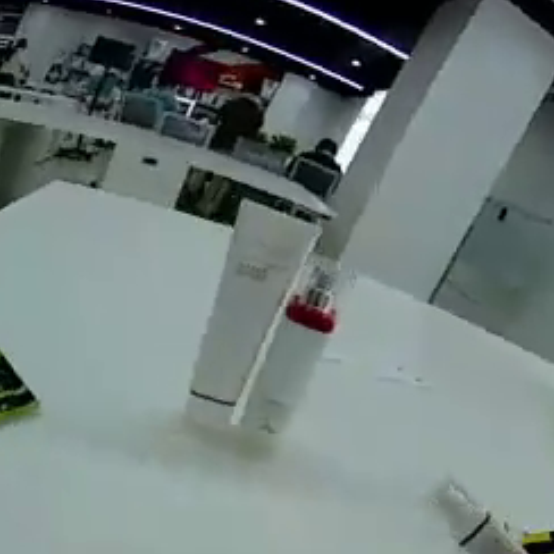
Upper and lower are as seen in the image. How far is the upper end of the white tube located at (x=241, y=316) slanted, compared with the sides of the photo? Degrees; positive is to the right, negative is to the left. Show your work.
Ends: upper (x=280, y=211); lower (x=206, y=423)
Result: 19
